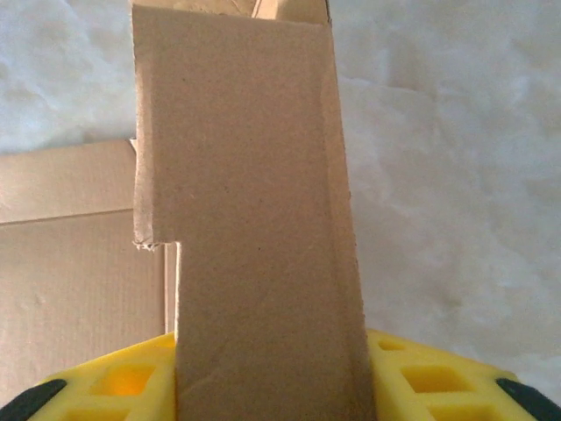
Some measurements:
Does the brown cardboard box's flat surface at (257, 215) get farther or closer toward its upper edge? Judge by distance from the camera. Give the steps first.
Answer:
Normal (right, down, forward): [0.21, -0.19, -0.96]
Result: farther
